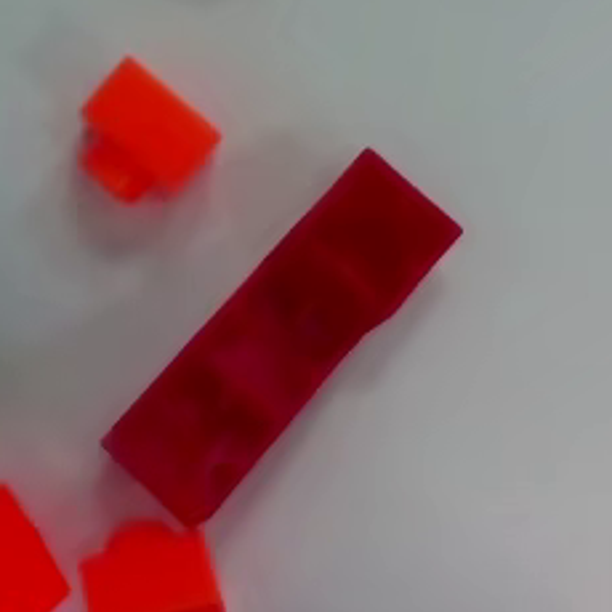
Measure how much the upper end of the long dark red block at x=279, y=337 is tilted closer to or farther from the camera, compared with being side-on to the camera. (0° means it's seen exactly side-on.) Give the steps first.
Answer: Ends: upper x=416, y=187; lower x=142, y=487
Axis, lower to upper (right, down, forward): x=0.67, y=-0.74, z=0.10
Result: 4° farther from the camera
